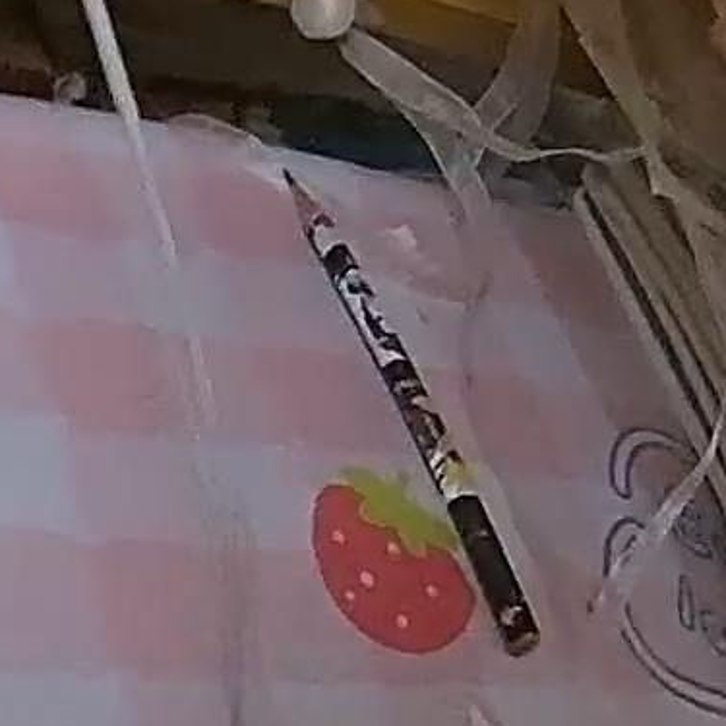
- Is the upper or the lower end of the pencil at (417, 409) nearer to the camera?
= The lower end.
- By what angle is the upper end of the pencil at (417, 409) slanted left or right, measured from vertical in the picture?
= Left by 27°.
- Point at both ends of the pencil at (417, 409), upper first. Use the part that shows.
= (286, 176) and (527, 653)
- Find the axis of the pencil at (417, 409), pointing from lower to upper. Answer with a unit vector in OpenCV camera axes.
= x=-0.40, y=-0.73, z=0.55
